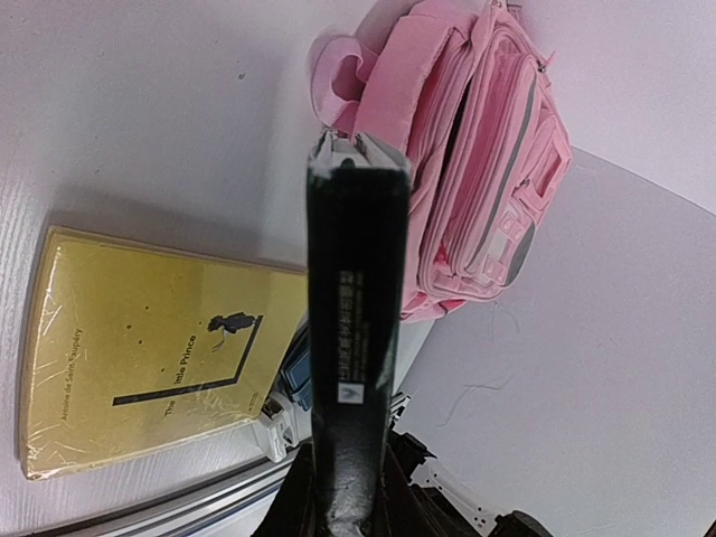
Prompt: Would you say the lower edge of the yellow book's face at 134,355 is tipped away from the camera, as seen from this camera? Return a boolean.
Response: True

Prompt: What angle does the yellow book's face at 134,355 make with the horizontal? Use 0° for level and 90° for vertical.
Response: 1 degree.

